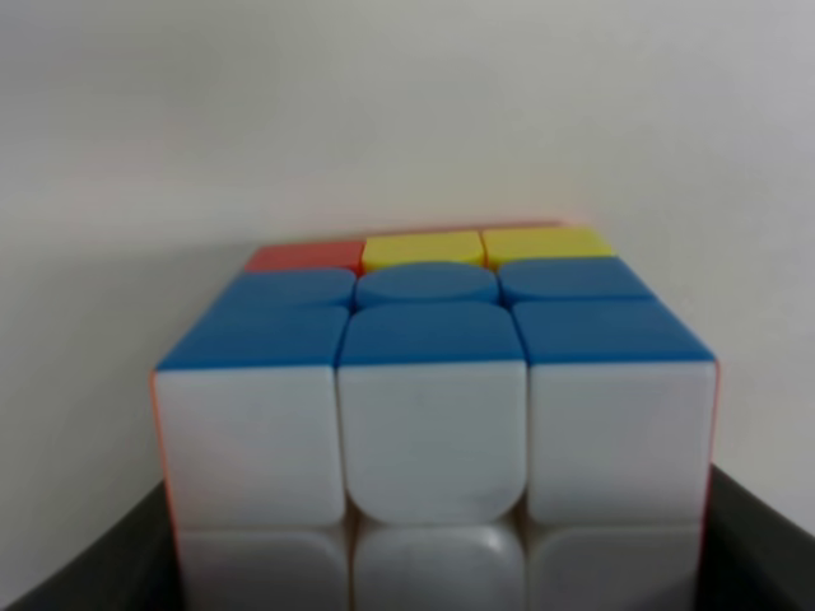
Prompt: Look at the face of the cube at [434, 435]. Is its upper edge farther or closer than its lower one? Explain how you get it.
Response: Normal (right, down, forward): [-0.03, 0.31, -0.95]
Result: Closer.

